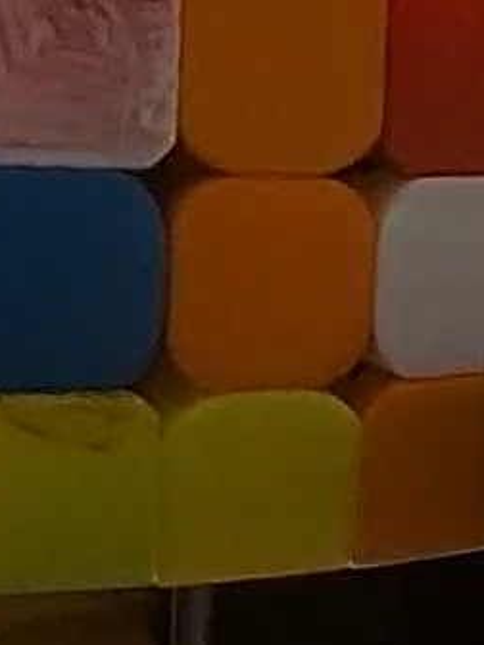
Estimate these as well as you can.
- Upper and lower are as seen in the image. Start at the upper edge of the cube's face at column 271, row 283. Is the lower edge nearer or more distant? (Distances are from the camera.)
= More distant
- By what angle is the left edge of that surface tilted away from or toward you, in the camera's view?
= Toward by 20 deg
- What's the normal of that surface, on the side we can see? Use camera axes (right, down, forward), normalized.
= x=0.31, y=0.22, z=-0.92
